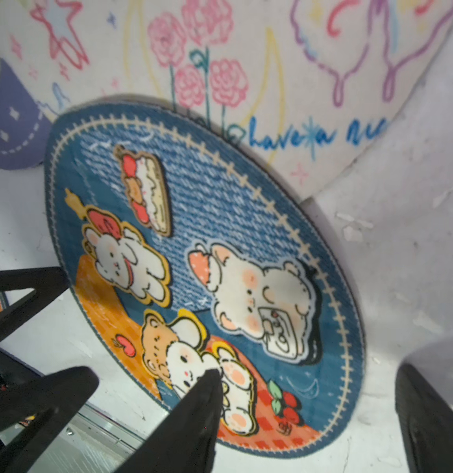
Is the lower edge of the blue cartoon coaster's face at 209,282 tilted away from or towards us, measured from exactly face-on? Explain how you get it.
Normal (right, down, forward): [-0.58, 0.42, -0.70]
Result: Away from us.
